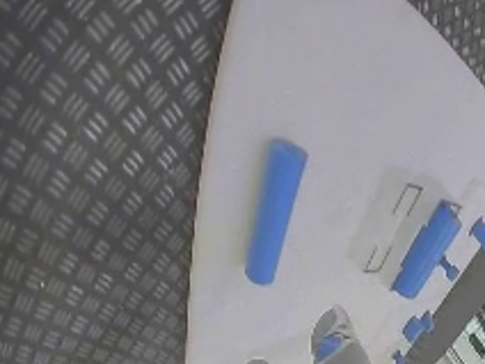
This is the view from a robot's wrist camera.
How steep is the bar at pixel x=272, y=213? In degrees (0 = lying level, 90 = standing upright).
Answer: 2 degrees
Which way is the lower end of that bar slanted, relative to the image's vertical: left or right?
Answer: left
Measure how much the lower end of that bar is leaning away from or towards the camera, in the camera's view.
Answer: 24 degrees away
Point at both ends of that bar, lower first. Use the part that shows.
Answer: x=256, y=283 and x=290, y=141
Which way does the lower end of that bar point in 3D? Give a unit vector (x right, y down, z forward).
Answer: [-0.20, 0.92, 0.35]
